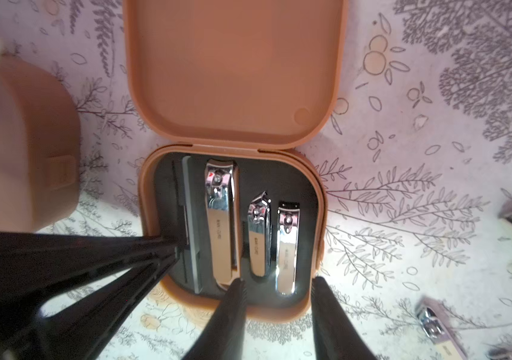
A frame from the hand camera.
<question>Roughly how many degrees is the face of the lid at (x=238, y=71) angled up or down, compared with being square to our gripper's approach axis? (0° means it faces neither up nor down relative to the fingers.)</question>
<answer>up by 17°</answer>
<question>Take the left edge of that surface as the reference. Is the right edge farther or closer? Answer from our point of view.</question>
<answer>closer</answer>
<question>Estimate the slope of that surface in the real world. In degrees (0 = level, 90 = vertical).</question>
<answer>9°</answer>
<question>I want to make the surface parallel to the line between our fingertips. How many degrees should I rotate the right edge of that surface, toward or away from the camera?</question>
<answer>turn it away from the camera by 6°</answer>
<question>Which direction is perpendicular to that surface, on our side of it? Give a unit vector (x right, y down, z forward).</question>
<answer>(-0.21, 0.17, -0.96)</answer>
